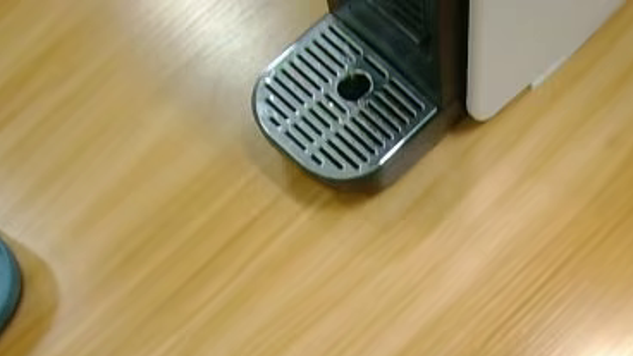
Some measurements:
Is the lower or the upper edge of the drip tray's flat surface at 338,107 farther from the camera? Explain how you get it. Normal (right, down, forward): (-0.22, -0.53, -0.82)
Result: Upper.
